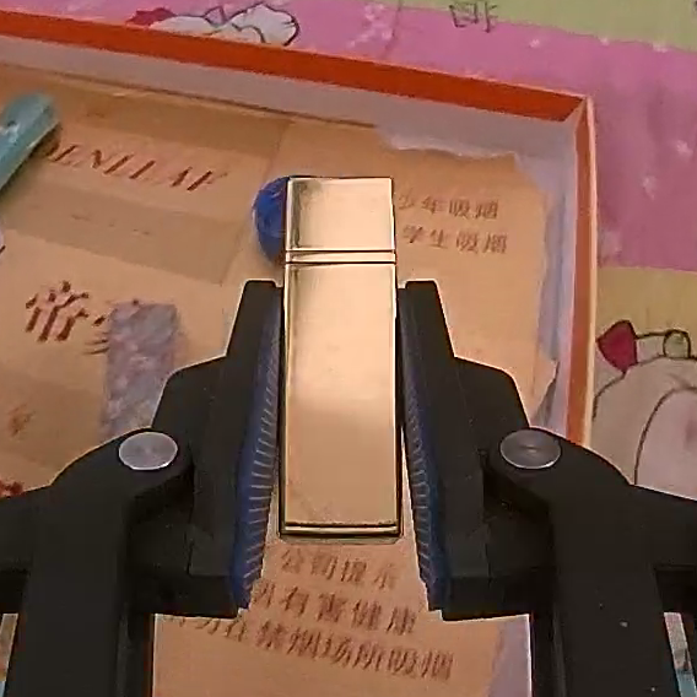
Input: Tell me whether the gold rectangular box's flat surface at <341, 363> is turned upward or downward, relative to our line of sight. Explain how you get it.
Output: Normal (right, down, forward): [-0.03, -0.30, -0.95]
Result: Up.
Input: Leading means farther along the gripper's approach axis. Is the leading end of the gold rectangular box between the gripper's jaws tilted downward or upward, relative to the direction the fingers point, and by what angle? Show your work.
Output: Ends: upper <338, 176>; lower <343, 544>
Axis, lower to upper (right, down, forward): [-0.02, -0.95, 0.30]
Fingers: [-0.01, -0.54, 0.84]
Result: Up by 39°.
